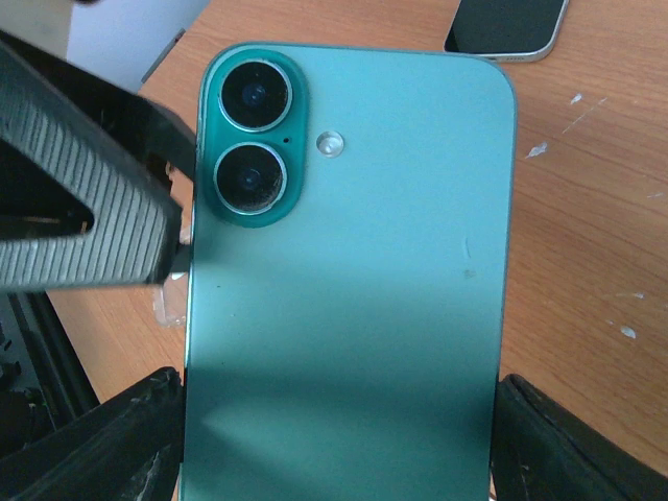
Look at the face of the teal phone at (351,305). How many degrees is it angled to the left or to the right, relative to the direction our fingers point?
1 degree to the left.
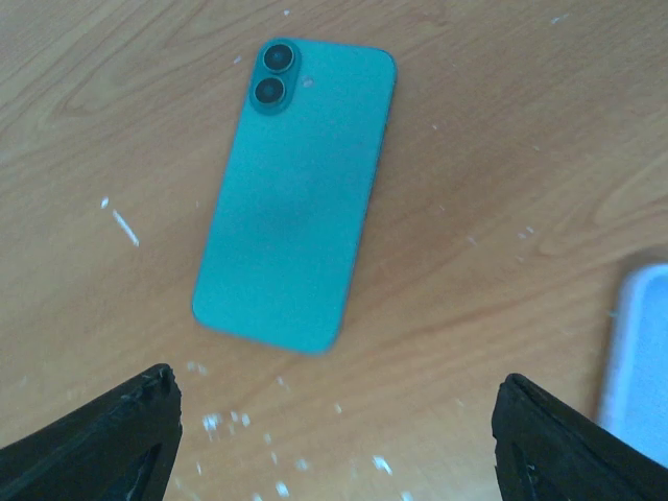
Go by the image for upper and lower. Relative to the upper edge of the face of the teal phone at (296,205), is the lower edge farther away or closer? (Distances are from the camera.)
Closer.
